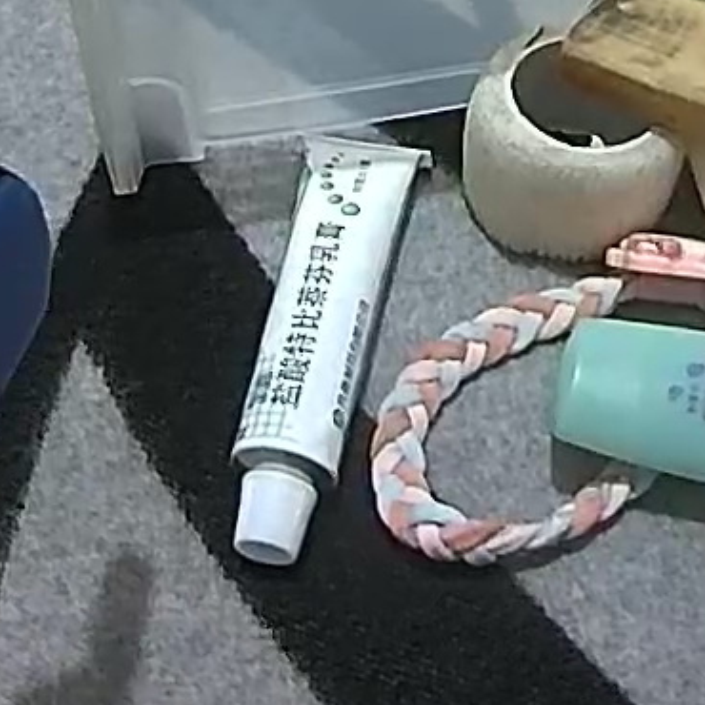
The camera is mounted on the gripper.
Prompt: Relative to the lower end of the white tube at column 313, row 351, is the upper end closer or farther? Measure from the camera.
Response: farther

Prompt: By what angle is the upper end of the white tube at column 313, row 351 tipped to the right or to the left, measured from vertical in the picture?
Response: right by 15 degrees

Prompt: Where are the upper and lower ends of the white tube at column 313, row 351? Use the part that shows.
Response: column 371, row 137 and column 257, row 564

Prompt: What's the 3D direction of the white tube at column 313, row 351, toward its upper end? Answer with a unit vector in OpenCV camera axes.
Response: [0.20, -0.83, 0.53]

